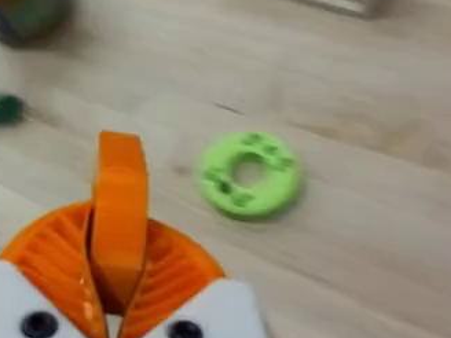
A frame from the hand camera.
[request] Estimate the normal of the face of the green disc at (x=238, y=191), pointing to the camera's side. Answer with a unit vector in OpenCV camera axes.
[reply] (-0.12, -0.49, -0.86)
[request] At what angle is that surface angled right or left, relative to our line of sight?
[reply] 6 deg left
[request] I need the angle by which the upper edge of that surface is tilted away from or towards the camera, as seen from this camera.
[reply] 27 deg away from the camera
